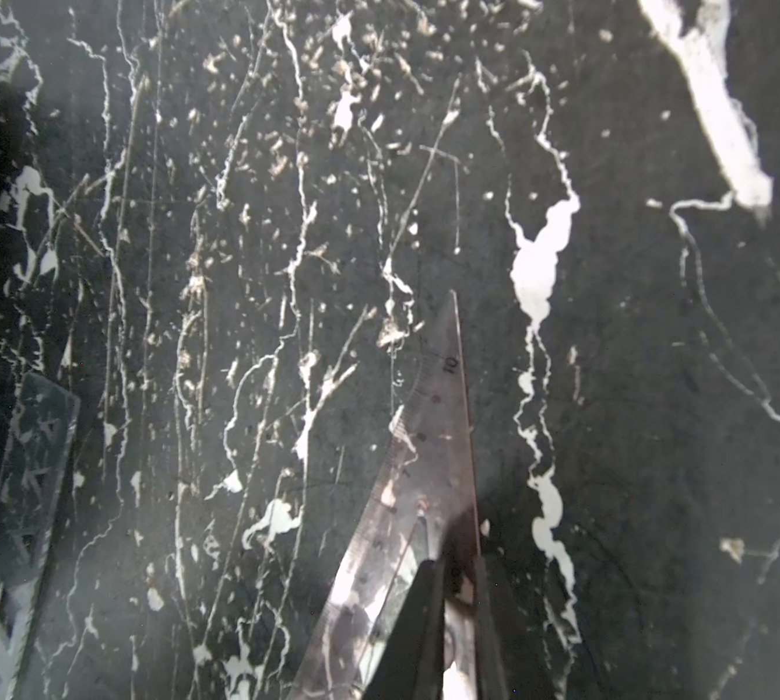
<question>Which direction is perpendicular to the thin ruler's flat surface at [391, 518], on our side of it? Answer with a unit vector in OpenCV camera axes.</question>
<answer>x=-0.44, y=-0.01, z=-0.90</answer>
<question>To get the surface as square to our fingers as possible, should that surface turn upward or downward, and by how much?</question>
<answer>turn it down by 26°</answer>
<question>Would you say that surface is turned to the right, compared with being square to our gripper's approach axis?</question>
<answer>no</answer>
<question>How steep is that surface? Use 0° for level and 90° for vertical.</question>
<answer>1°</answer>
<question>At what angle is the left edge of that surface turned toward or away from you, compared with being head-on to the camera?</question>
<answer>away by 27°</answer>
